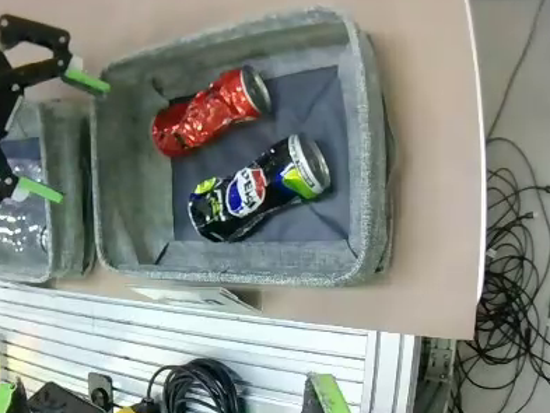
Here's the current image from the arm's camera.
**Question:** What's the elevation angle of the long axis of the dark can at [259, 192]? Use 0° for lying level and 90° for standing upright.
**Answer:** 5 degrees

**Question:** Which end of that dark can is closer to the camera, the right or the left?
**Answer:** the right end

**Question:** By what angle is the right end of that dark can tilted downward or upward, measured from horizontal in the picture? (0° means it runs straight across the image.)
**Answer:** upward by 29 degrees

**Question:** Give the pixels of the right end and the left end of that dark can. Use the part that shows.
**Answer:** [323, 156] and [196, 227]

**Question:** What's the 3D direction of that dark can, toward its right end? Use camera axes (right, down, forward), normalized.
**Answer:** [0.79, -0.42, -0.46]

